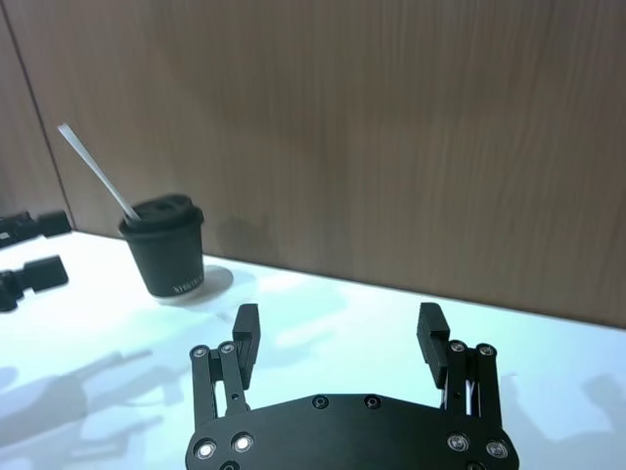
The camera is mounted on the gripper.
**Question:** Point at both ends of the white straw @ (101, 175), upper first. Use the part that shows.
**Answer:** (61, 125) and (137, 221)

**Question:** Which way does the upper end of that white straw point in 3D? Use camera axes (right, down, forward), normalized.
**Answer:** x=-0.21, y=-0.65, z=-0.73

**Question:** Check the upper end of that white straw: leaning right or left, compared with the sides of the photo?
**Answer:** left

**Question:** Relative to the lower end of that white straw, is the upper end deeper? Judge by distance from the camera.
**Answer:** nope

